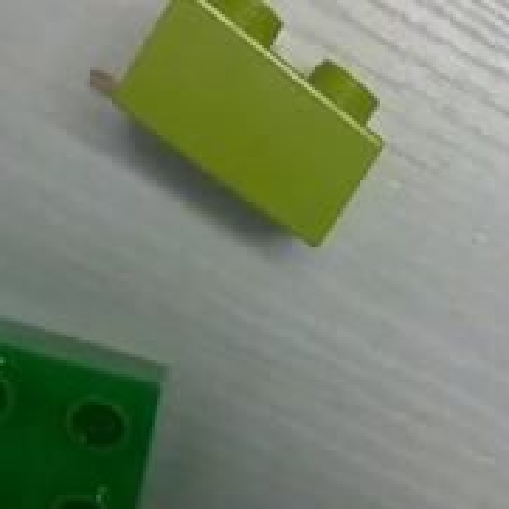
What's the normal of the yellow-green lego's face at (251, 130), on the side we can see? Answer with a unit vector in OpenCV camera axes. (0.03, 0.11, -0.99)
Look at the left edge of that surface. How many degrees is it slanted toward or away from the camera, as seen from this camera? Toward the camera by 2 degrees.
